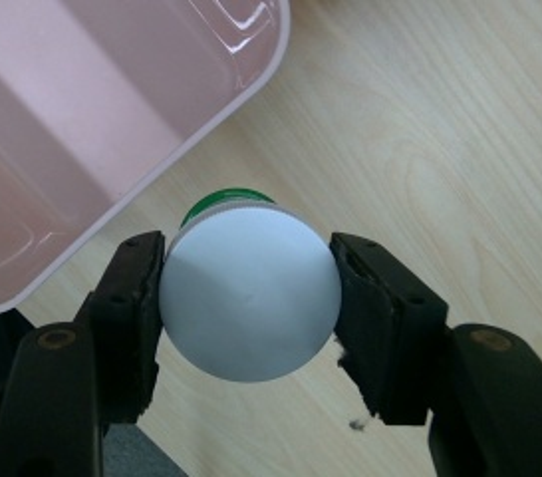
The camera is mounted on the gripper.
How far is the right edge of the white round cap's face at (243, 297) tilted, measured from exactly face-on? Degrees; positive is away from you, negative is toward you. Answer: 6
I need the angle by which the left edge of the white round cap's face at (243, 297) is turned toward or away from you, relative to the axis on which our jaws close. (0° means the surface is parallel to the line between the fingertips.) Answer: 1° toward me
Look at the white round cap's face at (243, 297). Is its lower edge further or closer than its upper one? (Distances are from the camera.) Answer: further
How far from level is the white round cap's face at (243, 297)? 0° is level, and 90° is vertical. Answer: 1°
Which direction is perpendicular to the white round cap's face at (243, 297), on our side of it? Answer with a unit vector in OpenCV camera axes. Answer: x=0.16, y=0.18, z=-0.97
